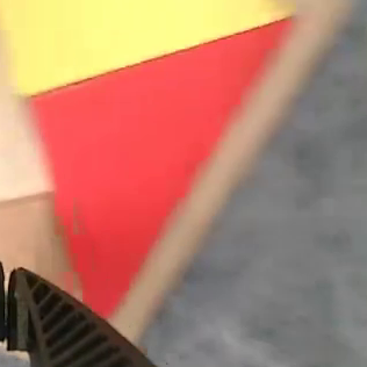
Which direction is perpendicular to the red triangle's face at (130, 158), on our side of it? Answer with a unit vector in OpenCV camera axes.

x=0.30, y=0.21, z=-0.93

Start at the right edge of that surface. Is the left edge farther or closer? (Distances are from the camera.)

Closer.

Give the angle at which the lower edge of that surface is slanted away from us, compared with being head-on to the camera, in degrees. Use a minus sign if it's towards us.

10

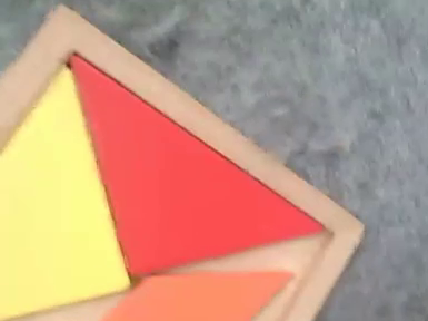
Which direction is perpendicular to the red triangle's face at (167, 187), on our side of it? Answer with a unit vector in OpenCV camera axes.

x=0.13, y=-0.11, z=-0.99

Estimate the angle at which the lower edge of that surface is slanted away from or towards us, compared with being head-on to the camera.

3 degrees towards us.

